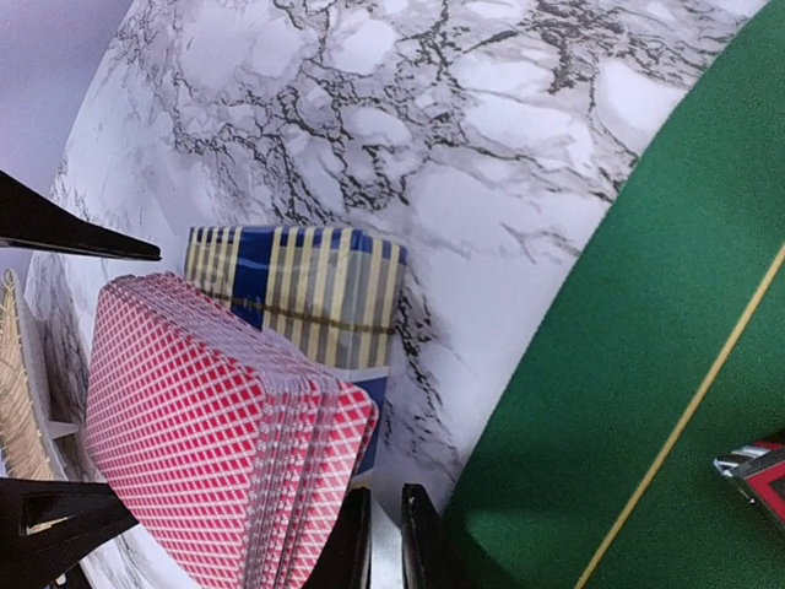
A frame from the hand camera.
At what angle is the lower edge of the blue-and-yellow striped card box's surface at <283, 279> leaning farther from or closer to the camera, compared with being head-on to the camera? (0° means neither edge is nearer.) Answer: closer by 8 degrees
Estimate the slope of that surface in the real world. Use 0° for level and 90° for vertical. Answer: 1 degree
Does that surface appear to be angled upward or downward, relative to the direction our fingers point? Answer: up
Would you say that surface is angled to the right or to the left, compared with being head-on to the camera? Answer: left
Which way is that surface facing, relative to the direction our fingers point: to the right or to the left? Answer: left
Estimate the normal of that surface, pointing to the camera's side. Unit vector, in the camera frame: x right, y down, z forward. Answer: (-0.48, -0.08, -0.87)
